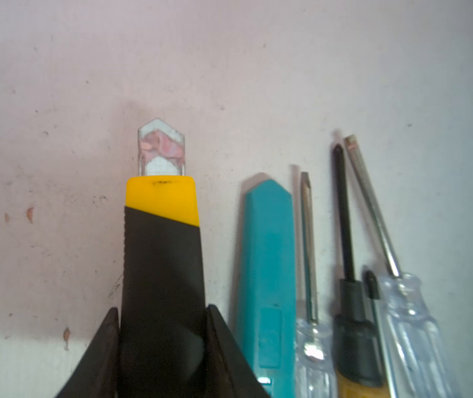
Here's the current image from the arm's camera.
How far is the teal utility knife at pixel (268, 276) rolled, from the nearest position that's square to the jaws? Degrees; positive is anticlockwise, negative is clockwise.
-5

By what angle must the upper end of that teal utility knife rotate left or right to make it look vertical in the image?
turn it 1° left

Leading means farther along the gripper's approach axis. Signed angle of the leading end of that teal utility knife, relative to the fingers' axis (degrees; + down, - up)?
-57

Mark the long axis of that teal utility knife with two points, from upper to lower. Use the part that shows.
(269, 179) and (266, 395)

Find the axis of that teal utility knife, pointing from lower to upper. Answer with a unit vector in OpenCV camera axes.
(0.03, -0.99, 0.10)

